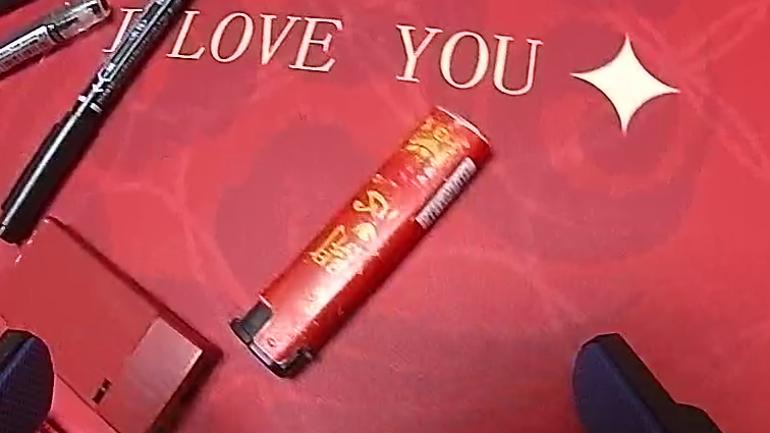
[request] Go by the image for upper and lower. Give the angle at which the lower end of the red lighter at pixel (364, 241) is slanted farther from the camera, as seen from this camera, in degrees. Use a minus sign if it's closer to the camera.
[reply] -5
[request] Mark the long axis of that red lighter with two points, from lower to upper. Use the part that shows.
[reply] (257, 357) and (468, 122)
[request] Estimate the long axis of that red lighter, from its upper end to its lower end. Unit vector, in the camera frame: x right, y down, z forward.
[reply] x=-0.66, y=0.74, z=-0.13
